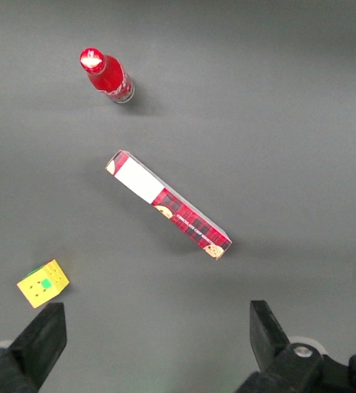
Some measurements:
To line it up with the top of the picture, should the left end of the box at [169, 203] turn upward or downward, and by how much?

turn it down by 39 degrees

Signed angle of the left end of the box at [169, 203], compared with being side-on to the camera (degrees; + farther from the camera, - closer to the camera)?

-1

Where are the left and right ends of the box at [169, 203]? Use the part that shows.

[113, 157] and [226, 249]

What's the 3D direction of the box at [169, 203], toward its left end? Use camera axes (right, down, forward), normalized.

x=-0.77, y=-0.63, z=-0.02

